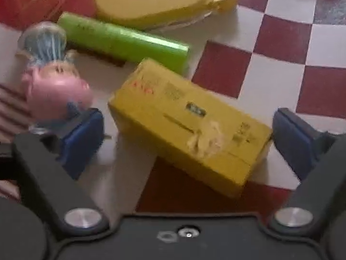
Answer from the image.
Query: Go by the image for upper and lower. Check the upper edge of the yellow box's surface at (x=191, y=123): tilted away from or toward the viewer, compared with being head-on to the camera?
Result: Away.
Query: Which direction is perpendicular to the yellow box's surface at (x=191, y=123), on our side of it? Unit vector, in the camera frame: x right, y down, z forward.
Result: [-0.05, -0.33, -0.94]
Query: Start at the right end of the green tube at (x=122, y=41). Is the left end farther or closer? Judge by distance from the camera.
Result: Farther.
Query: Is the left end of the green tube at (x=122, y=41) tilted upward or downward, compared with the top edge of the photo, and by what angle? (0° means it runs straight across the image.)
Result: 14 degrees up.
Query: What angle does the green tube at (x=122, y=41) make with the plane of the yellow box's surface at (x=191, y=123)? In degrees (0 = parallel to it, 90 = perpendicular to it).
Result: 0 degrees.
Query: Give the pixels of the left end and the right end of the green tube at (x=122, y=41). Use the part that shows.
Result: (x=56, y=24) and (x=187, y=58)
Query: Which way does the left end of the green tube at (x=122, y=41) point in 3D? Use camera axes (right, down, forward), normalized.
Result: [-0.95, -0.27, 0.15]
